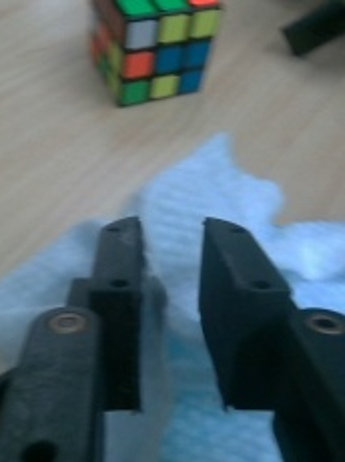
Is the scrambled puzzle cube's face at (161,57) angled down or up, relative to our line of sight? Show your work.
Normal (right, down, forward): [0.38, 0.80, -0.47]
Result: Down

